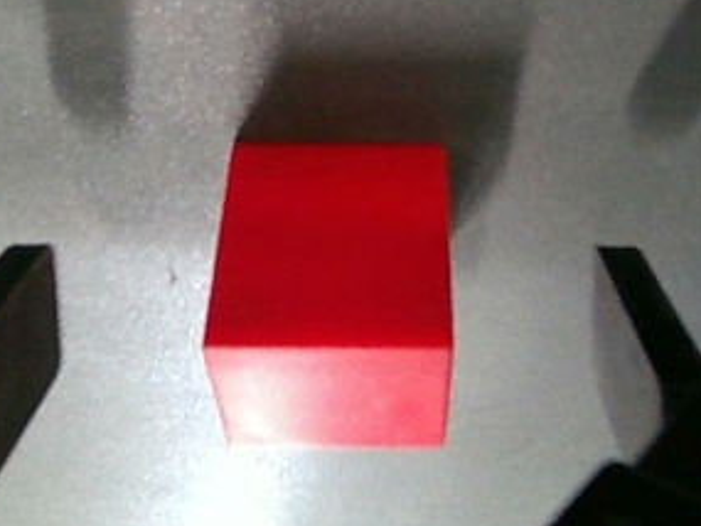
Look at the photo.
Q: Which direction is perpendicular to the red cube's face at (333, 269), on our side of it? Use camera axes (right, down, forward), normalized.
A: (-0.02, -0.53, -0.85)
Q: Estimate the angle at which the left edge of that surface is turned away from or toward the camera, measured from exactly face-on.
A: 2 degrees away from the camera
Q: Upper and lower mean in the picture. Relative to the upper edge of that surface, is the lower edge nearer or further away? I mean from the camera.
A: Nearer
